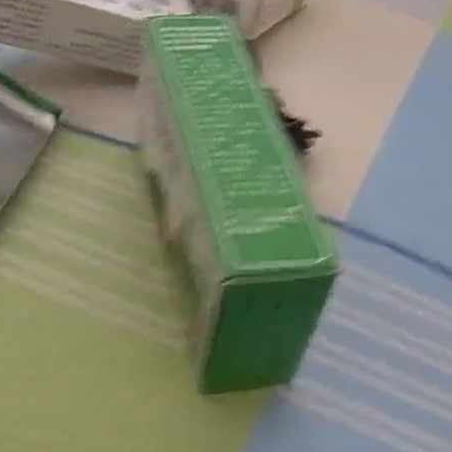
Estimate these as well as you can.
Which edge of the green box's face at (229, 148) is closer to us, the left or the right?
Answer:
the left edge
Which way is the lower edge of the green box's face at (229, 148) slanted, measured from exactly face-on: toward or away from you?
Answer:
toward me
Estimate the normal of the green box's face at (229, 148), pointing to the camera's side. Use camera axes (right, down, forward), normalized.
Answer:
(0.10, -0.66, -0.75)
